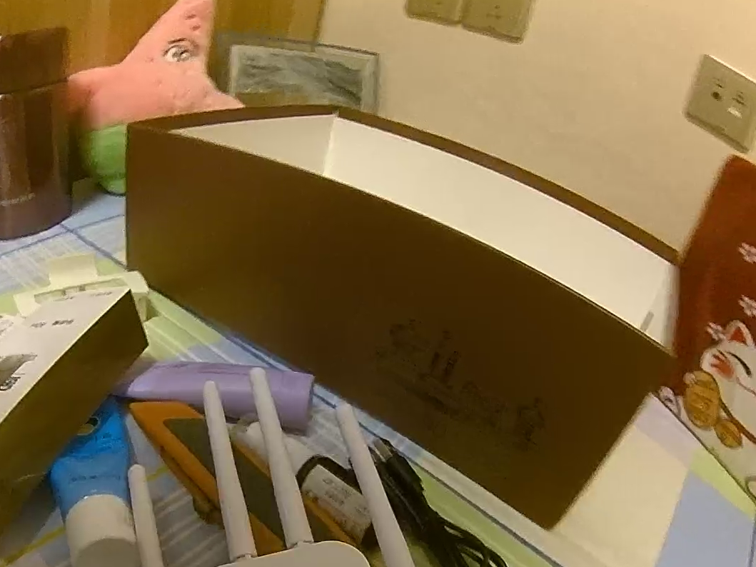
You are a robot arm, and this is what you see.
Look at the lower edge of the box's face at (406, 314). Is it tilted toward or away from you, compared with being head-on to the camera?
away

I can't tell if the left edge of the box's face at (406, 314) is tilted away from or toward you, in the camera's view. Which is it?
away

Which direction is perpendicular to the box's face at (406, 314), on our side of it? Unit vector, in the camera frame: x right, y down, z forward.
(-0.51, 0.29, -0.81)

